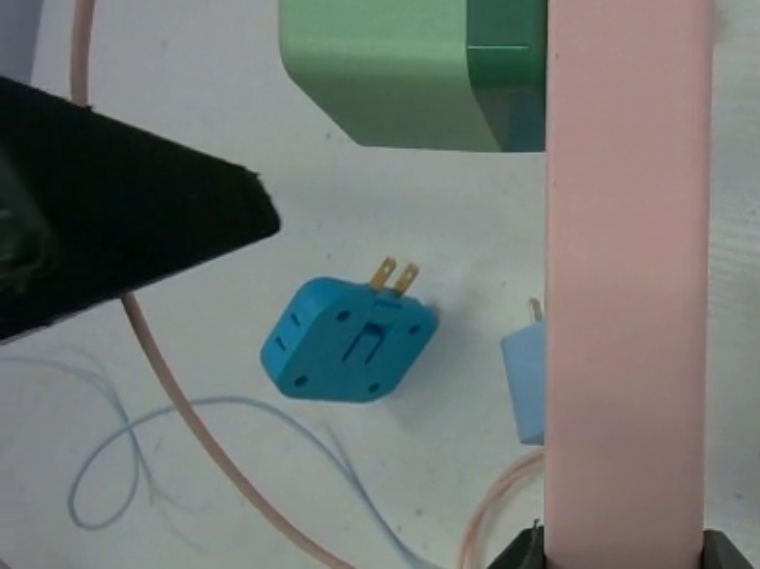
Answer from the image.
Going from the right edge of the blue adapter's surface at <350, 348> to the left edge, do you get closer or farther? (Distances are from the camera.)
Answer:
closer
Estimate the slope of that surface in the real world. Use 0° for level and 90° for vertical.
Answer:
89°
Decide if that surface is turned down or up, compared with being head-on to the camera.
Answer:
down
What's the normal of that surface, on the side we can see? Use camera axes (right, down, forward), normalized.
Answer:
(0.46, 0.59, -0.67)
